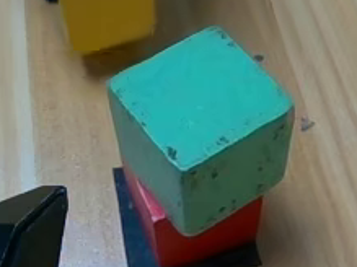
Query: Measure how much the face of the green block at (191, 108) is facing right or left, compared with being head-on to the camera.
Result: Left by 5°
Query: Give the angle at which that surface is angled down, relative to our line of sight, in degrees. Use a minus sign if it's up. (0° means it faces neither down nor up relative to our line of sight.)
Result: -40
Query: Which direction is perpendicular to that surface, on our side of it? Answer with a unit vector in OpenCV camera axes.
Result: (-0.08, -0.61, -0.79)
